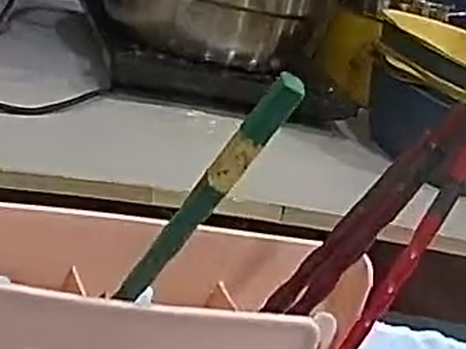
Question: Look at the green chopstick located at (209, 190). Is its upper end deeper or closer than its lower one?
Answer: Closer

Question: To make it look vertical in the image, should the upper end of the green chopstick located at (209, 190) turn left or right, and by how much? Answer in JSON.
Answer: {"turn": "left", "degrees": 38}

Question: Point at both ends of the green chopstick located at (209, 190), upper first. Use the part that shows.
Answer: (297, 78) and (120, 302)

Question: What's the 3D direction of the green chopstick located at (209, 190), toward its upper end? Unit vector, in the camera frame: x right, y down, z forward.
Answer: (0.53, -0.66, -0.53)

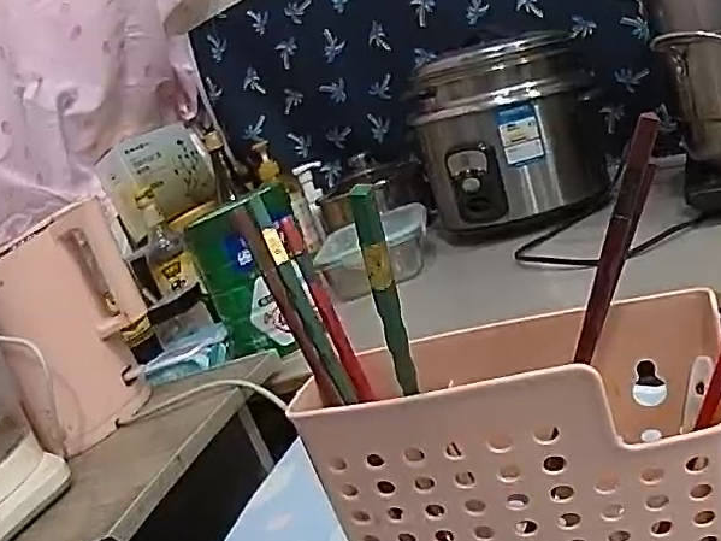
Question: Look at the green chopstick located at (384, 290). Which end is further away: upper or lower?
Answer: The lower end

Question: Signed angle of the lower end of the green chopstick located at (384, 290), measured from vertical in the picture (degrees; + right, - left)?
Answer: 14

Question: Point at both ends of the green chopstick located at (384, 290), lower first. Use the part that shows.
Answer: (412, 396) and (359, 184)

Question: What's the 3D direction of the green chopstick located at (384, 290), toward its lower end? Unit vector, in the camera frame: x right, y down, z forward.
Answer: (0.23, 0.79, 0.57)

